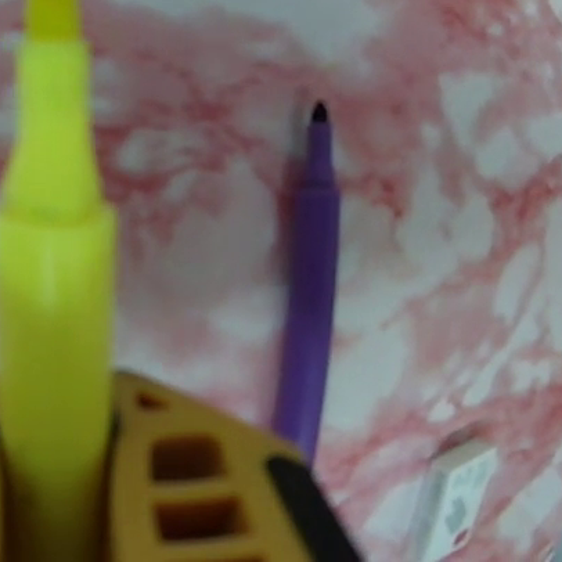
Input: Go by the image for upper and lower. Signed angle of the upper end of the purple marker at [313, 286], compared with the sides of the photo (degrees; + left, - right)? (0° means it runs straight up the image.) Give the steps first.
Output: Ends: upper [318, 103]; lower [290, 463]
Result: -4
